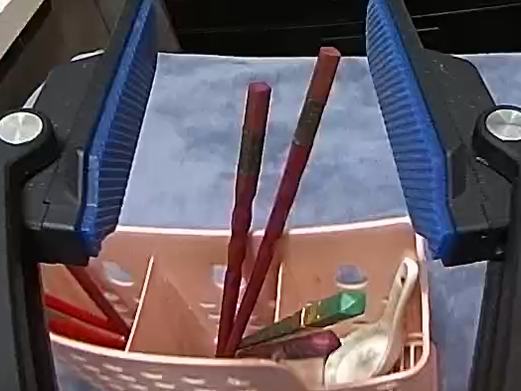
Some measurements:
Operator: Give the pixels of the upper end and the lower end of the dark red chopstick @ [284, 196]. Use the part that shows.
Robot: [331, 47] and [233, 341]
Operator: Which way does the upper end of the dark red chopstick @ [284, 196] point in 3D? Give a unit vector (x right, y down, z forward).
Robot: x=0.22, y=-0.77, z=-0.59
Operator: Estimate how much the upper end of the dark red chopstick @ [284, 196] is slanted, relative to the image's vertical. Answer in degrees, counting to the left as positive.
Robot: -18
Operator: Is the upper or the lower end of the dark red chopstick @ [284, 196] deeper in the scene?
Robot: The lower end
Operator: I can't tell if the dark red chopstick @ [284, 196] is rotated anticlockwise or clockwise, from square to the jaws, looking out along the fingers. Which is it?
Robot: Clockwise
